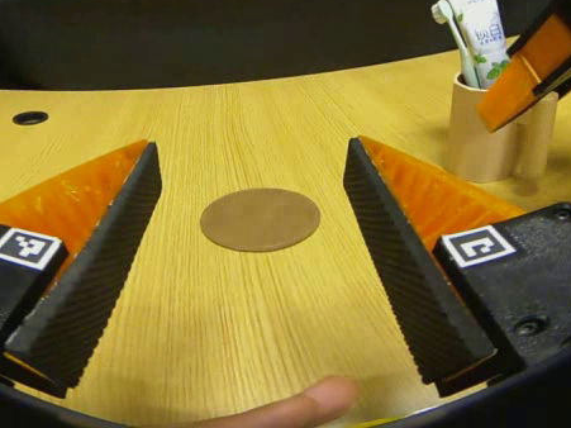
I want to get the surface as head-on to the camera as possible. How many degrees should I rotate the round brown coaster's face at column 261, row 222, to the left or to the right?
turn it 5° to the right
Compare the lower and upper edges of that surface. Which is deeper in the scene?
the upper edge
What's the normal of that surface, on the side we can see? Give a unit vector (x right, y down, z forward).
(-0.04, -0.75, -0.66)
